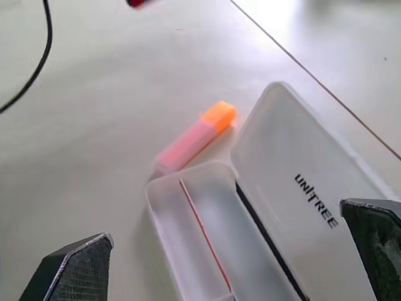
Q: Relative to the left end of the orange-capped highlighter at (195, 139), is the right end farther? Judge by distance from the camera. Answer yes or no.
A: Yes
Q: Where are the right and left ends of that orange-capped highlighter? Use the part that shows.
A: (233, 105) and (159, 171)
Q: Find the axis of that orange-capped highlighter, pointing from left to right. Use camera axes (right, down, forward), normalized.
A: x=0.66, y=-0.60, z=0.45
